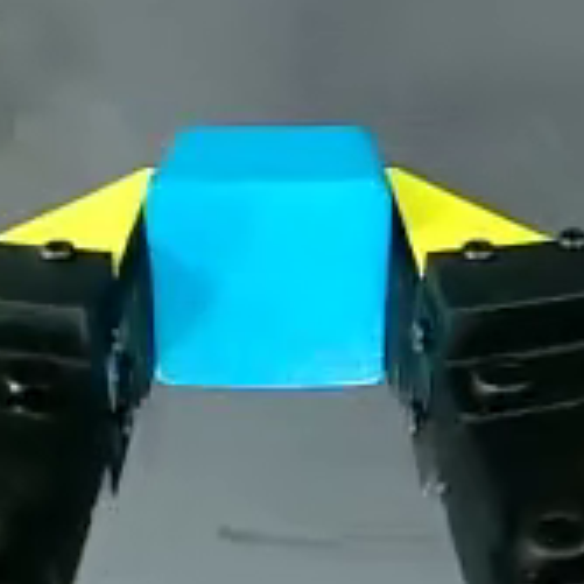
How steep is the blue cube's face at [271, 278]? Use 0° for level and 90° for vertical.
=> 7°.
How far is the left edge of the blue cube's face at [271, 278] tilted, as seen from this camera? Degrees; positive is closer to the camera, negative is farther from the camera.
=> -3
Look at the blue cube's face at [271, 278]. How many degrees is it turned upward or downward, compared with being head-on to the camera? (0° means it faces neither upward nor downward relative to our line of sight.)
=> Downward by 22°.
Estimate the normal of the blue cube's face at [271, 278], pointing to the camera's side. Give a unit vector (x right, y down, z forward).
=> x=-0.01, y=0.40, z=-0.92
